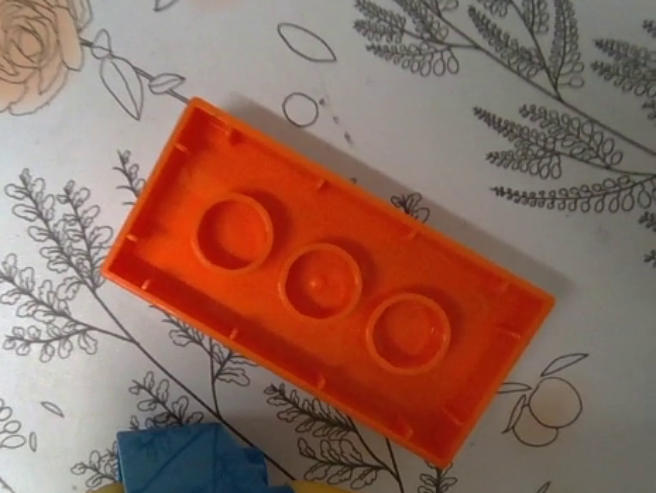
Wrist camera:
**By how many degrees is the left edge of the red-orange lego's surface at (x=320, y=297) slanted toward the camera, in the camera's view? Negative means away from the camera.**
10

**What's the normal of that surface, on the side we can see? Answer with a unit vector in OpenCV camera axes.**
(0.18, -0.08, -0.98)

